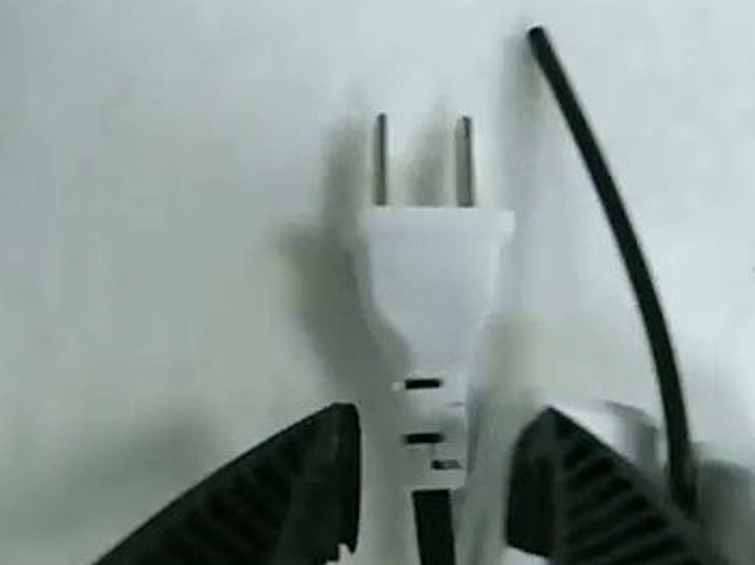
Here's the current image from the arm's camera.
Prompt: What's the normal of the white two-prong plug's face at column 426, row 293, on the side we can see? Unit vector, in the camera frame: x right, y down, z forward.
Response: (0.07, -0.11, -0.99)

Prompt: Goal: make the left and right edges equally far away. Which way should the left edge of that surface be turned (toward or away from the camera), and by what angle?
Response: turn it 7 deg away from the camera

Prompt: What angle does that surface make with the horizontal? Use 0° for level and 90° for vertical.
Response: 6 deg

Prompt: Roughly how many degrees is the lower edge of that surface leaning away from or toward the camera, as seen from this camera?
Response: 6 deg toward the camera

